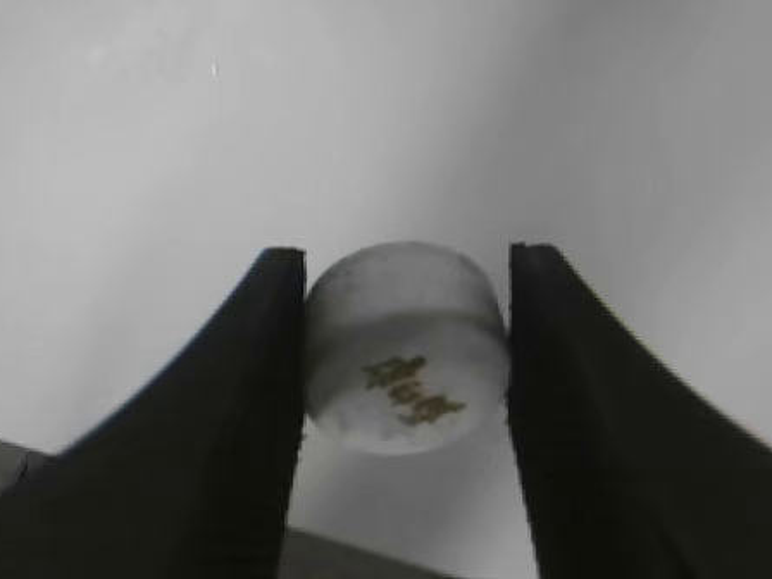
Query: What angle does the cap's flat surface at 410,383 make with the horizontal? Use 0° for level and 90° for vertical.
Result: 3 degrees.
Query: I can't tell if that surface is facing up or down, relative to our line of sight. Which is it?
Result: Down.
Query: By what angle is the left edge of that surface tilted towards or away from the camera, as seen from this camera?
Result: 4 degrees towards.
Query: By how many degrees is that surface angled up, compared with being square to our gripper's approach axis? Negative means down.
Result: 4
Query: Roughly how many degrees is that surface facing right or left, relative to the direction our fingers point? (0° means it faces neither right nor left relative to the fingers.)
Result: 2 degrees right.
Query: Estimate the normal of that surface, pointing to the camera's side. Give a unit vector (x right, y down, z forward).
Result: (0.03, 0.51, -0.86)
